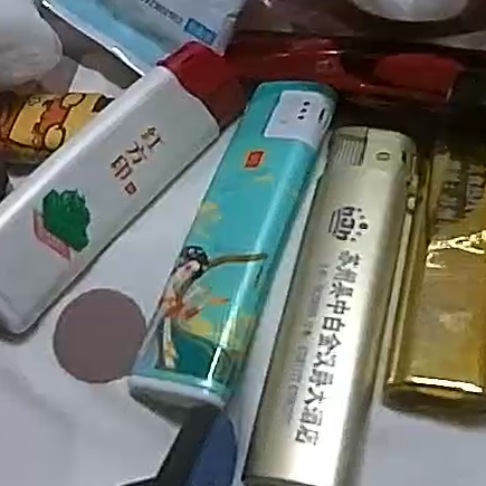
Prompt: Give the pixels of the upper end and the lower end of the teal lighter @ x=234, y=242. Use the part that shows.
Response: x=302, y=77 and x=173, y=410

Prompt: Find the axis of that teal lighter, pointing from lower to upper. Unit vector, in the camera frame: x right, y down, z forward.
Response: (0.31, -0.80, 0.52)

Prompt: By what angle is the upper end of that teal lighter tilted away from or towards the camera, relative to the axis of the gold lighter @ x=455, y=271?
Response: Towards by 2 deg

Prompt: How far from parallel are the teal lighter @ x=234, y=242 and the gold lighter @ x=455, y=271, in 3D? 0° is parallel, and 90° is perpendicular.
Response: 2 deg

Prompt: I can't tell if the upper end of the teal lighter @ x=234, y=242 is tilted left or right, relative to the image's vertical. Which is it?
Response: Right

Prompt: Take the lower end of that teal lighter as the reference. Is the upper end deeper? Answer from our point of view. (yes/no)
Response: Yes

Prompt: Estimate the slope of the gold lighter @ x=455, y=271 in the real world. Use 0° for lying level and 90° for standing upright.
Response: 3 deg

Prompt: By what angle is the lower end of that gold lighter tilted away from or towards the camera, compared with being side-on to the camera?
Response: Towards by 37 deg

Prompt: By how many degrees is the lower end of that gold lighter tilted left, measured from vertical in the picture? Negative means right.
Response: 7

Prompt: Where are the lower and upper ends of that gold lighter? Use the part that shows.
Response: x=436, y=412 and x=472, y=129

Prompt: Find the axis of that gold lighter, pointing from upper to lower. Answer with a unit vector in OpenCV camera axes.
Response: (-0.28, 0.79, -0.55)

